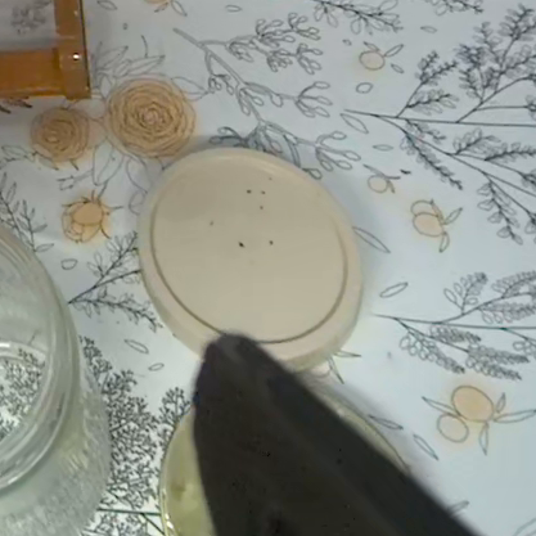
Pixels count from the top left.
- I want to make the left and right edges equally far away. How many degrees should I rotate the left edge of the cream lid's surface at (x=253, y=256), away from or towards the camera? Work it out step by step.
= Normal (right, down, forward): (0.03, -0.34, -0.94)
Result: Turn it away from the camera by 1°.
